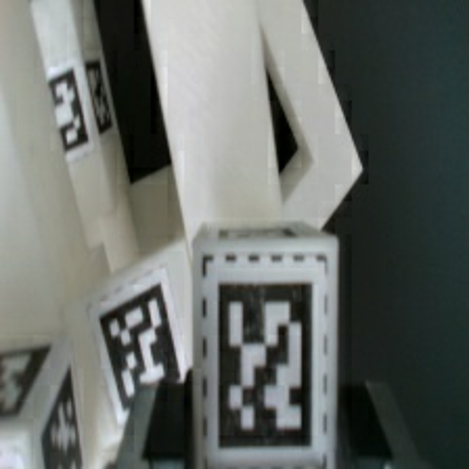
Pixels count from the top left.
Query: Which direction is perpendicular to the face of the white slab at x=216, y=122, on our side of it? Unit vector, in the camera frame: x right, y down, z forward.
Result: x=0.12, y=0.27, z=-0.96
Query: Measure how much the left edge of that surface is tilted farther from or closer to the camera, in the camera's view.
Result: 4° closer to the camera
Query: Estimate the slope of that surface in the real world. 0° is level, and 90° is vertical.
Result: 1°
